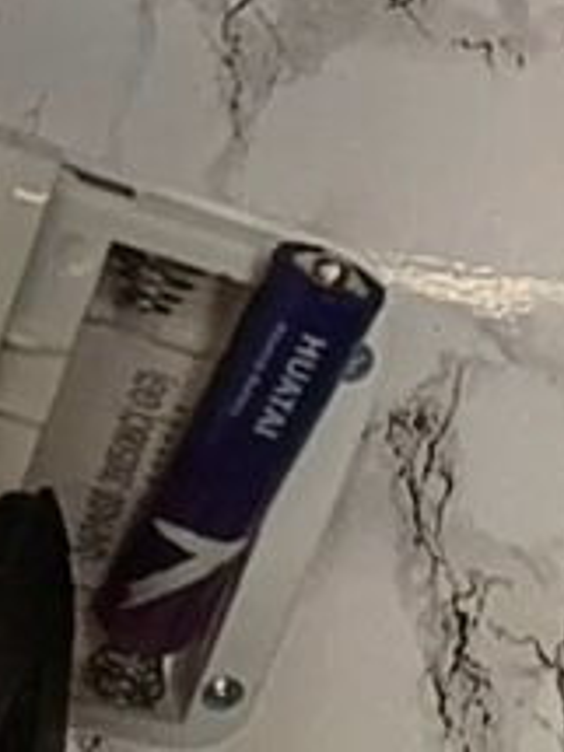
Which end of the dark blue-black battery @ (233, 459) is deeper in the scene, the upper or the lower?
lower
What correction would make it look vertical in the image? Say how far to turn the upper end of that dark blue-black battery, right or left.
turn it left by 28 degrees
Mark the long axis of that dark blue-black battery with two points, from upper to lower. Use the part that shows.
(337, 258) and (126, 658)
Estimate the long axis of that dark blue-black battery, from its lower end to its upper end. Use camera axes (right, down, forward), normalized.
[0.42, -0.82, -0.39]
